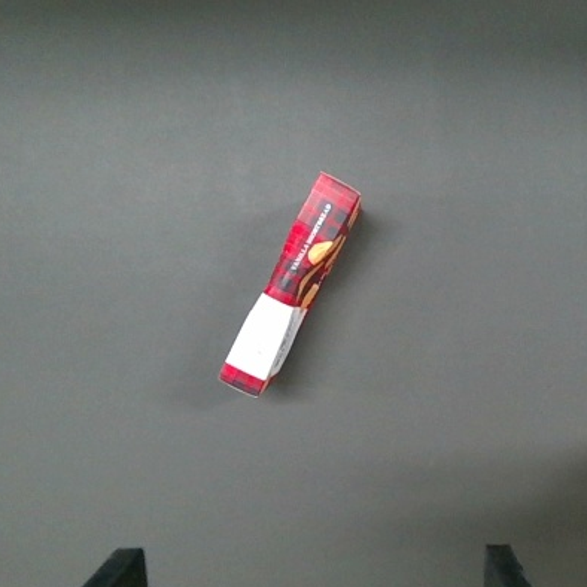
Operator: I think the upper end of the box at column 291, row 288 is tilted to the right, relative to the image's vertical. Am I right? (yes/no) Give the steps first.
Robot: Ends: upper column 343, row 183; lower column 240, row 390
Result: Yes
